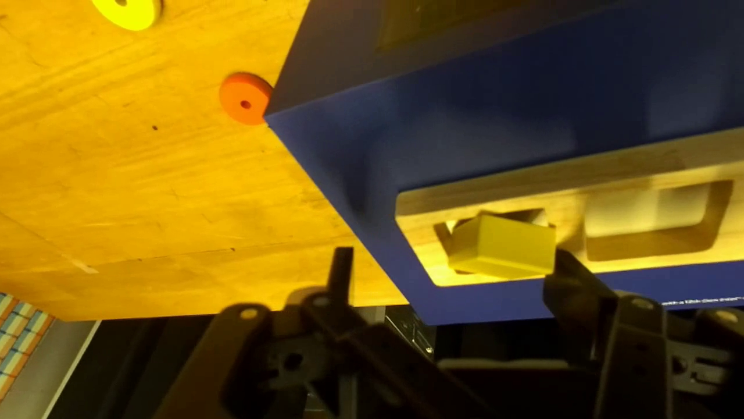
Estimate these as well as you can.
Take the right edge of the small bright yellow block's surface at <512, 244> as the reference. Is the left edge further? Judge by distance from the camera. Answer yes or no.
No.
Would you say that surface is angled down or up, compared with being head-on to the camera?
Up.
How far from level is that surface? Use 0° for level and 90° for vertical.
65°.
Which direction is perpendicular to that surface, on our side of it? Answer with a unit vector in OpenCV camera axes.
[0.11, -0.20, -0.97]
